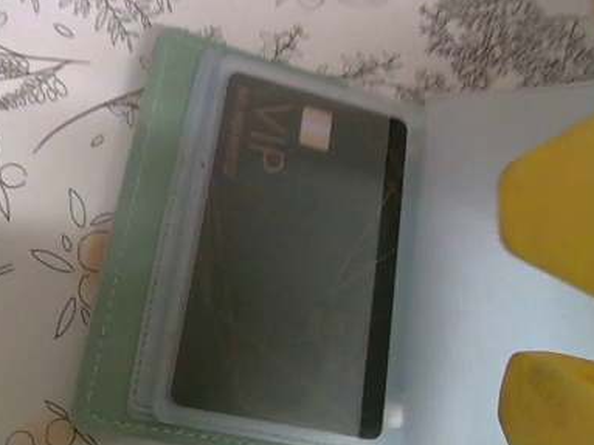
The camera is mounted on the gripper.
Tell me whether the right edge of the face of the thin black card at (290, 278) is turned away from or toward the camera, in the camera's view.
Away from the camera.
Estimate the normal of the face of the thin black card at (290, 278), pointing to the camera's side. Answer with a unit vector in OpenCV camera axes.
x=0.36, y=-0.19, z=-0.91
